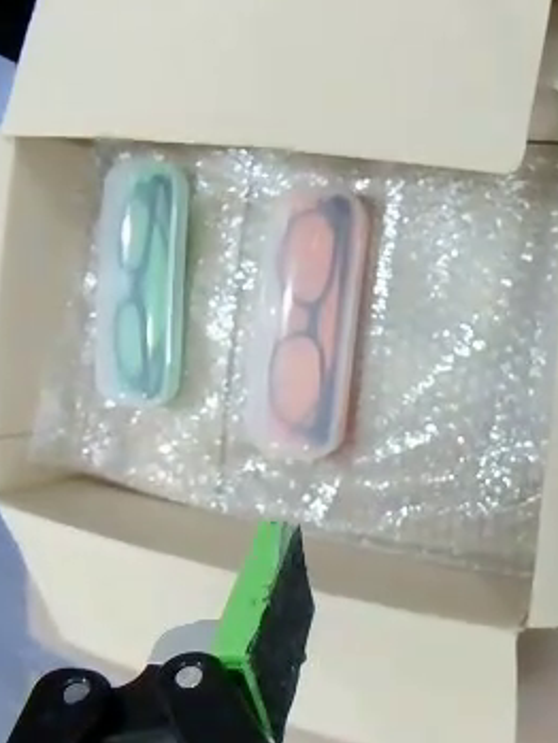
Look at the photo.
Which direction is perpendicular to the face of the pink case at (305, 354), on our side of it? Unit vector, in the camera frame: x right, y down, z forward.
[-0.49, 0.04, -0.87]
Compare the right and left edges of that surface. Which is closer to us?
The right edge
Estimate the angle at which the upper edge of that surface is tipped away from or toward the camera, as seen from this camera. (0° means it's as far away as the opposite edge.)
1 degree toward the camera
